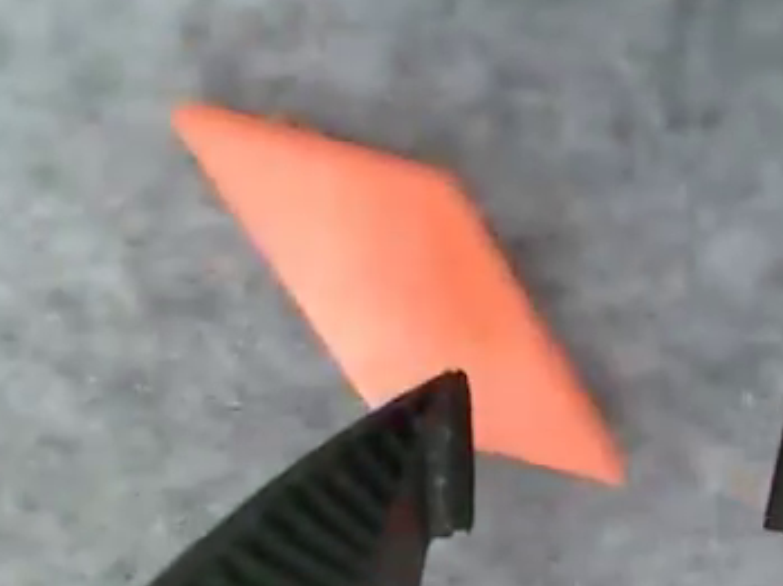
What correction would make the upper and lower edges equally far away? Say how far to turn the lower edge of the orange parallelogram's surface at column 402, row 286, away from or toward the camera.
Turn it 23 degrees toward the camera.

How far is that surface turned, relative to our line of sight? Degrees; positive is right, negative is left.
-9

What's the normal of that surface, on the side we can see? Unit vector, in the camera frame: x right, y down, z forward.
x=-0.15, y=0.39, z=-0.91

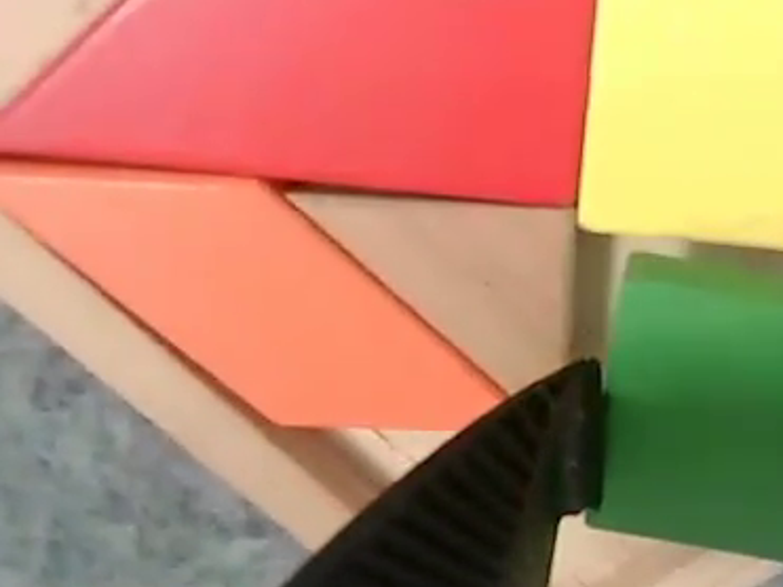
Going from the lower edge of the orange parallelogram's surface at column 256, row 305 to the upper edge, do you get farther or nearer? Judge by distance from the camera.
Nearer.

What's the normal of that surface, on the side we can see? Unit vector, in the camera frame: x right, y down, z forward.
x=-0.19, y=0.45, z=-0.87

